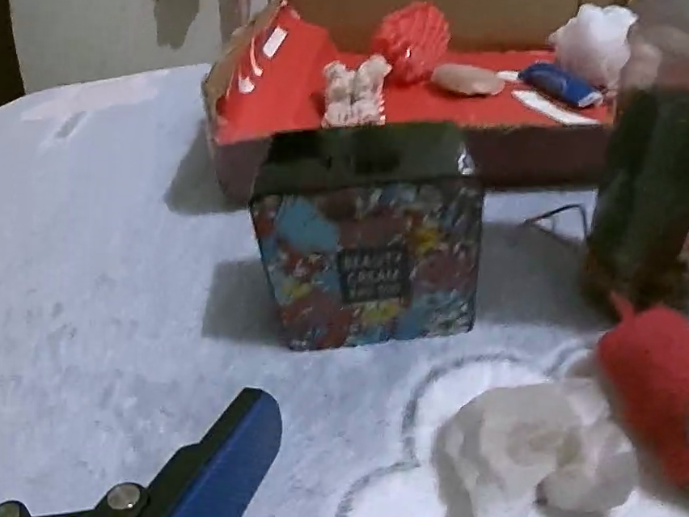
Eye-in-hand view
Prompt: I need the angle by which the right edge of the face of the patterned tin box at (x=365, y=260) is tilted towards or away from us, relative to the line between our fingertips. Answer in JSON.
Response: {"direction": "away", "degrees": 14}

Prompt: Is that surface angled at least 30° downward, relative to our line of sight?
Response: Yes.

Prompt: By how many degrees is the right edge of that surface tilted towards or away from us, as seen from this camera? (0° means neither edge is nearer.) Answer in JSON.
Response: {"direction": "away", "degrees": 4}

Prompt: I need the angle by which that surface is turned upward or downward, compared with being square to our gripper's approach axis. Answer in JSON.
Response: {"direction": "down", "degrees": 23}

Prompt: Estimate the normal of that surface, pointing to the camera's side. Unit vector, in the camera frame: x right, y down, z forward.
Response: (0.03, 0.61, -0.79)

